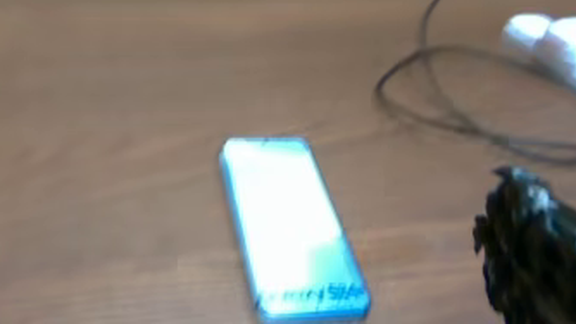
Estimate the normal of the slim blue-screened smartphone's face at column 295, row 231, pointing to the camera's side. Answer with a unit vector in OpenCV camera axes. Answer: (0.20, -0.71, -0.68)
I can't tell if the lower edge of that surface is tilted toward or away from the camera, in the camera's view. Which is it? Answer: Toward
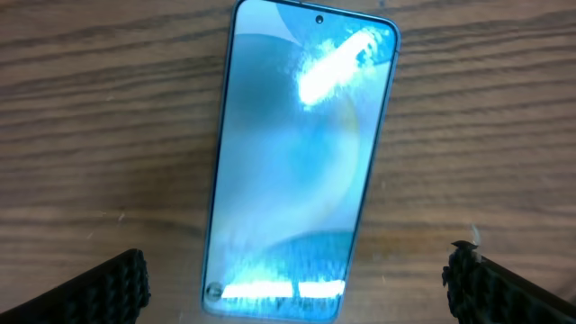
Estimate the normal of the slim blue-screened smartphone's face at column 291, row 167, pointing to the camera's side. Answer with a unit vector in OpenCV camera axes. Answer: (0.06, 0.22, -0.97)
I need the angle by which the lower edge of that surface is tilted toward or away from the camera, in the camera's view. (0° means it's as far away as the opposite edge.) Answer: Away by 14°
